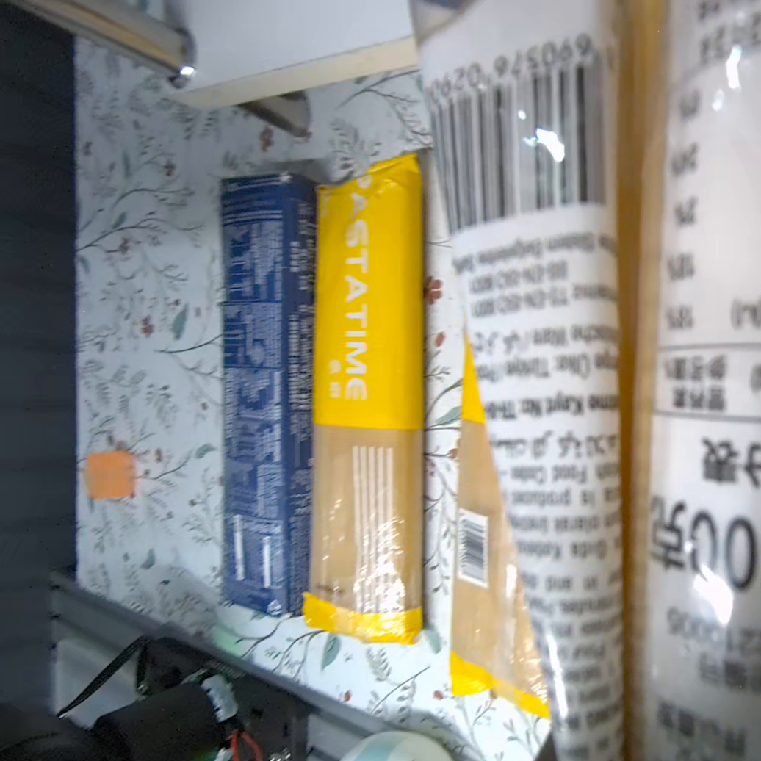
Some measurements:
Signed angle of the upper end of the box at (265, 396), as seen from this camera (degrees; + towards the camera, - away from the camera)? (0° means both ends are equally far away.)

2

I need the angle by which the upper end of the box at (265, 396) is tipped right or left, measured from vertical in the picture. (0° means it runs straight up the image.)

0°

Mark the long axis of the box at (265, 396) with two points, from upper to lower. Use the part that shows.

(267, 167) and (264, 618)

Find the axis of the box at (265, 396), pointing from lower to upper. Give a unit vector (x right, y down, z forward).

[0.04, -1.00, 0.00]

